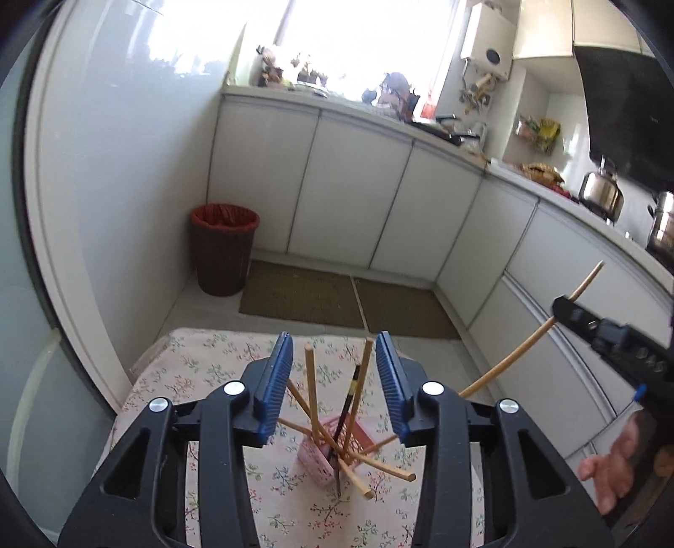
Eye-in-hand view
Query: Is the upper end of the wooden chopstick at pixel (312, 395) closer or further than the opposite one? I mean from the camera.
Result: closer
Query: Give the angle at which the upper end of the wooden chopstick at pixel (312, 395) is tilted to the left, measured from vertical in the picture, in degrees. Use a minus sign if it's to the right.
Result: 4
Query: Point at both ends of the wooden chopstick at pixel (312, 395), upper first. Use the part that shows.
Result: (309, 344) and (316, 444)
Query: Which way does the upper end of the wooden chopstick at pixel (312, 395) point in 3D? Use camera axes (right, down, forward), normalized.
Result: [0.00, -0.96, -0.26]
